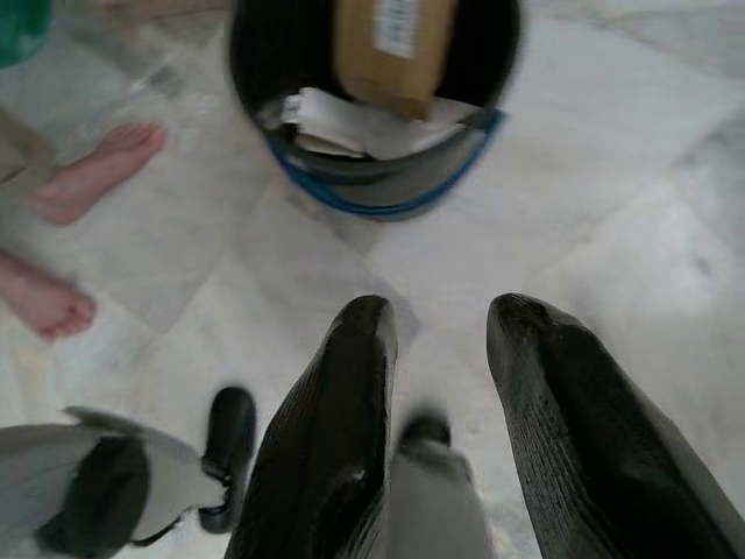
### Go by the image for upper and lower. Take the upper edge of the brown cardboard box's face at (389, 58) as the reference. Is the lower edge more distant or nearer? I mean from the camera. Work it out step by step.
Normal (right, down, forward): [-0.60, 0.57, -0.56]
Result: more distant

